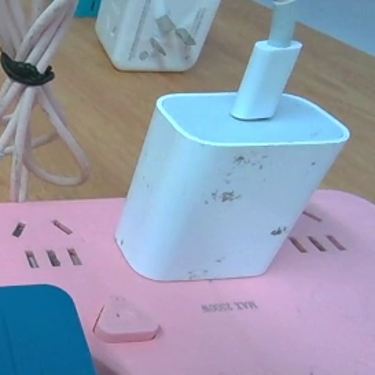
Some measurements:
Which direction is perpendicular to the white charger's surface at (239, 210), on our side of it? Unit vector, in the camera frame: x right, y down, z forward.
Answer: x=0.42, y=0.56, z=-0.71
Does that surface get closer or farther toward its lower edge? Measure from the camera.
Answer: farther
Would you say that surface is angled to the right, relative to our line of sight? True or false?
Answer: true
